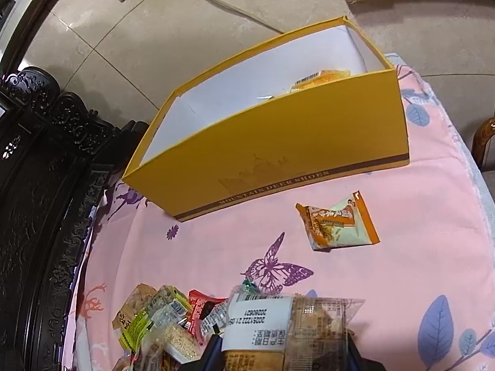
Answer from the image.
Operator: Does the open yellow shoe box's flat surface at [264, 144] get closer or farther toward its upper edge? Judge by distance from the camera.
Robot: closer
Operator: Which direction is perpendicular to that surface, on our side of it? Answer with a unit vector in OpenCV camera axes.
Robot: x=-0.09, y=0.77, z=-0.63
